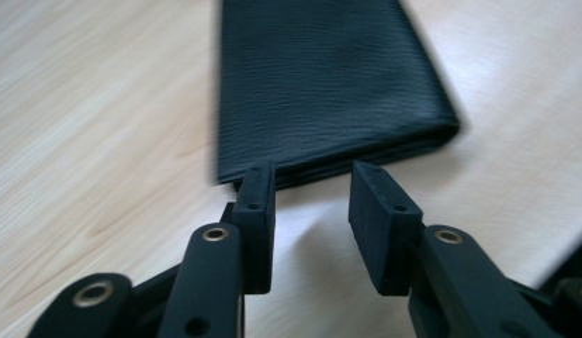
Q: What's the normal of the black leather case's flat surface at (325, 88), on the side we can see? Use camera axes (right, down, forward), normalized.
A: x=-0.28, y=-0.46, z=-0.84
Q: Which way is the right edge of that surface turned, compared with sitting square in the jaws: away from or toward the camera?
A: Toward.
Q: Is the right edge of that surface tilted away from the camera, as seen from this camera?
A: Nope.
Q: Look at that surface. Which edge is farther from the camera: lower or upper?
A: Upper.
